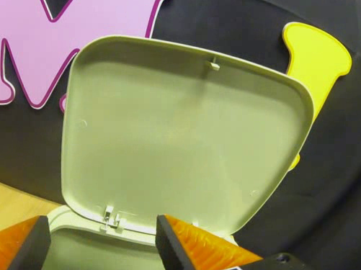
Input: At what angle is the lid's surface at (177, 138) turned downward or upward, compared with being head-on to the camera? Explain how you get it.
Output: Normal (right, down, forward): x=0.06, y=0.42, z=-0.90
Result: downward by 26 degrees
